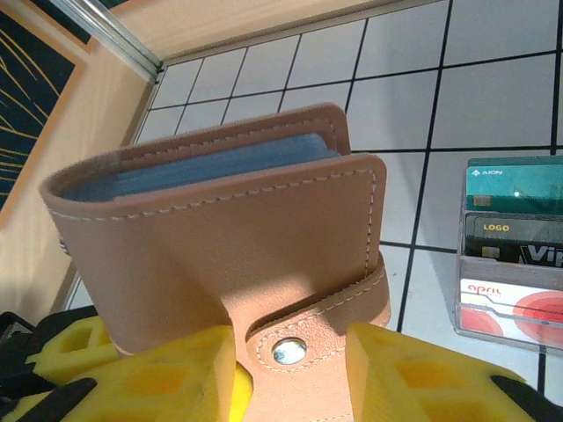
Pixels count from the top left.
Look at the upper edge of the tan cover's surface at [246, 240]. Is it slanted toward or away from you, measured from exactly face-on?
Toward me.
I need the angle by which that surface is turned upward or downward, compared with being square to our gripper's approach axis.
Downward by 6°.
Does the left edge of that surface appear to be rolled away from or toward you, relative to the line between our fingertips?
Toward me.
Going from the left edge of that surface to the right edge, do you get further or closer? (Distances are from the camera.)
Further.
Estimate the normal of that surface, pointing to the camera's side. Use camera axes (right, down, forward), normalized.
(0.22, 0.50, -0.83)
